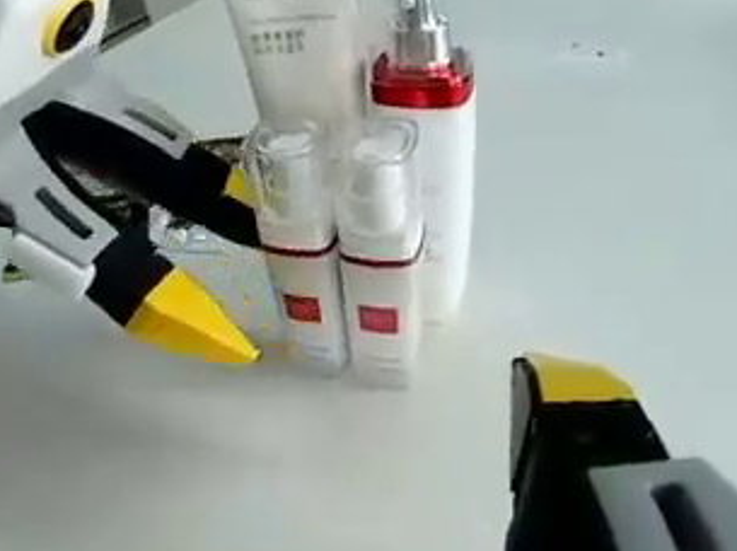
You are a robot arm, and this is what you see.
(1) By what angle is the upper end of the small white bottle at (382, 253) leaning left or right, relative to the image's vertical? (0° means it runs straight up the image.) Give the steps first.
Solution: Ends: upper (372, 119); lower (384, 386)
Result: Left by 3°
